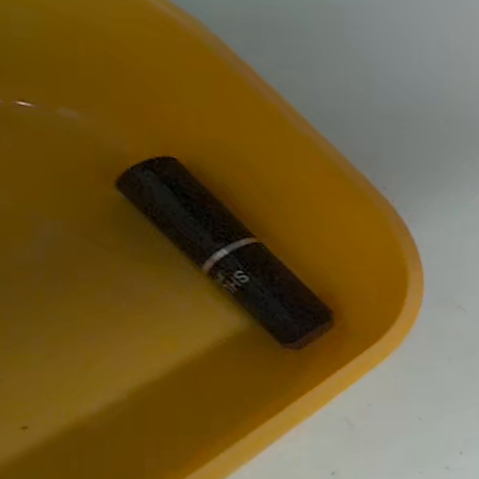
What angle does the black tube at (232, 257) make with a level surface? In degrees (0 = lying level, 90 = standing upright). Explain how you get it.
Ends: right (318, 338); left (133, 165)
Axis, left to right (right, down, forward): [0.60, 0.73, -0.33]
Up: [0.23, -0.53, -0.81]
Result: 1°
